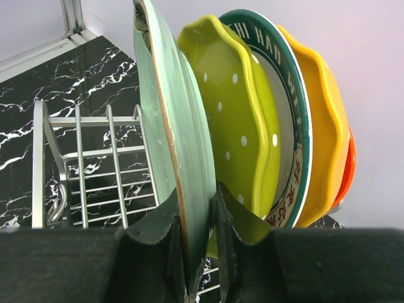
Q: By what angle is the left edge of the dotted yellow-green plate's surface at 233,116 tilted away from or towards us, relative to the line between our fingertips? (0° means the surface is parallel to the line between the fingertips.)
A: away by 65°
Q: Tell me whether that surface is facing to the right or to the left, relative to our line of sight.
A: left
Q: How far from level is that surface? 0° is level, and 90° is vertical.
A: 88°
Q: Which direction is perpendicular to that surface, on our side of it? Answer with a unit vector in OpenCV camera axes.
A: x=-0.91, y=0.04, z=-0.40
